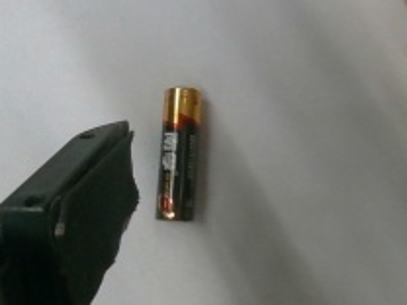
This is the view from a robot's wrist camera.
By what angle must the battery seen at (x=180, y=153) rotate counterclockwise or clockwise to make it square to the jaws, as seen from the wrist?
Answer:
Turn it CCW by 2°
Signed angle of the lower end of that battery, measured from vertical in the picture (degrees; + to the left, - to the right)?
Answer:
4
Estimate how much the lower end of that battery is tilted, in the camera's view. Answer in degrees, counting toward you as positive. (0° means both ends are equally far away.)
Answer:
6
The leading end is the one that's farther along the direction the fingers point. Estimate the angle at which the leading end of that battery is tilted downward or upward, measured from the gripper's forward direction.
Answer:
Up by 62°
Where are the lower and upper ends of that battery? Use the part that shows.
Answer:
(x=176, y=220) and (x=185, y=87)
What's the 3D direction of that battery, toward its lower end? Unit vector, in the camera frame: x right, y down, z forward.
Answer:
x=-0.06, y=0.99, z=-0.12
